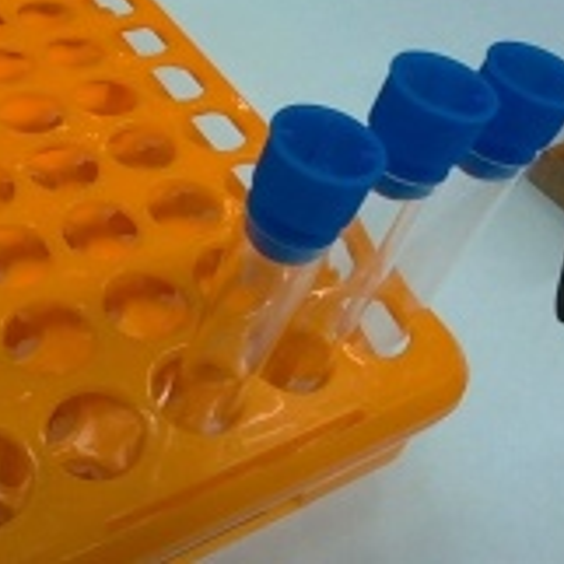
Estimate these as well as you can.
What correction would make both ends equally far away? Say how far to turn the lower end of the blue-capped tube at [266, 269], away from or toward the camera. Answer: Turn it toward the camera by 56°
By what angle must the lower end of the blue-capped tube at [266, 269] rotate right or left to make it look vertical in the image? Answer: Turn it right by 26°
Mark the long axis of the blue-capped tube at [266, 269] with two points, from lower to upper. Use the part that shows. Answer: [188, 430] and [341, 113]
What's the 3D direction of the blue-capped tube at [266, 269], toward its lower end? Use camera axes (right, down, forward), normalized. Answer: (-0.28, 0.54, 0.79)
